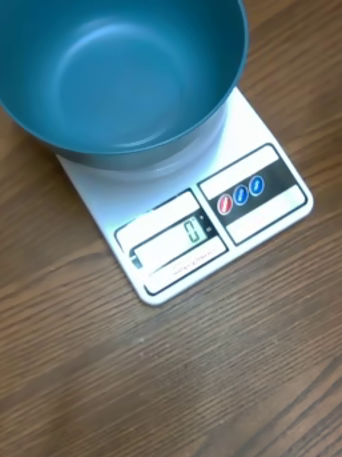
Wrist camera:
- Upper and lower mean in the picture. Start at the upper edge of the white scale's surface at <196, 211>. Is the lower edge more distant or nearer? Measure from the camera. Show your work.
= Normal (right, down, forward): x=0.07, y=-0.19, z=-0.98
Result: Nearer
